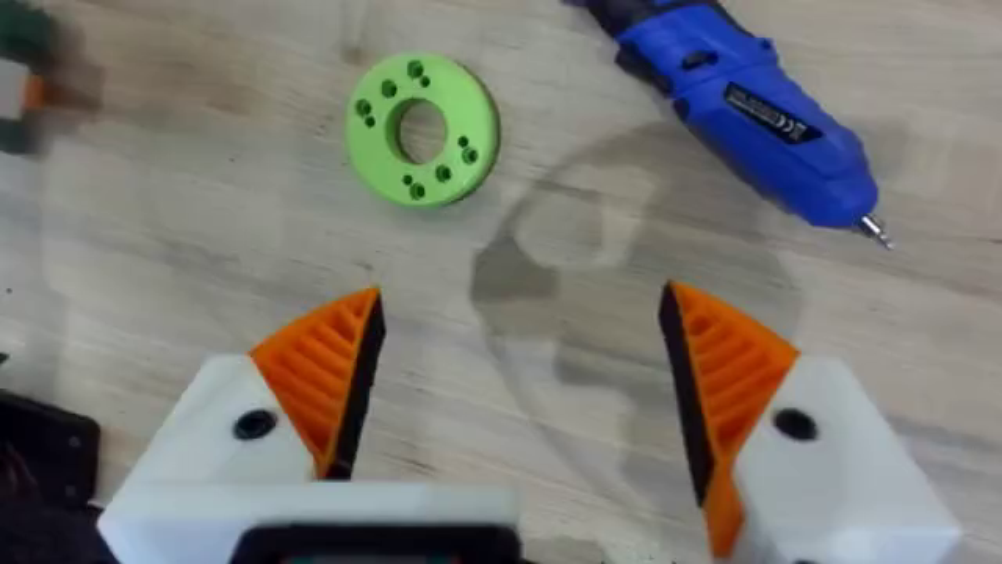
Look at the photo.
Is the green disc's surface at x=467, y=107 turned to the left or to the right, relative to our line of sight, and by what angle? to the left by 13 deg
